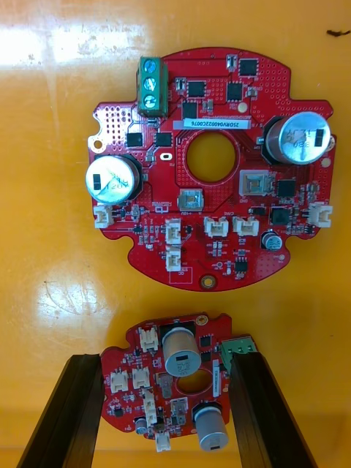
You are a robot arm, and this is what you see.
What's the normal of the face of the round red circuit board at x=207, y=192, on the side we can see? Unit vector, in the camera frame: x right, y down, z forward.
x=0.00, y=0.26, z=-0.97
